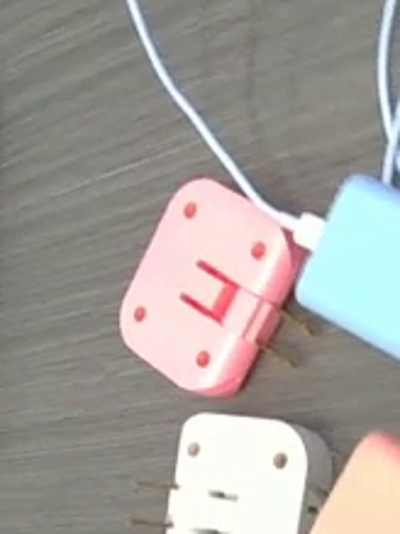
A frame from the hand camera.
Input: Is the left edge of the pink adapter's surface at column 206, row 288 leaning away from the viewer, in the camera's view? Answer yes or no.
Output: Yes
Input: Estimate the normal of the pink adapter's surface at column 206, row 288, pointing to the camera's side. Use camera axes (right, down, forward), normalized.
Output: x=-0.63, y=-0.26, z=-0.73
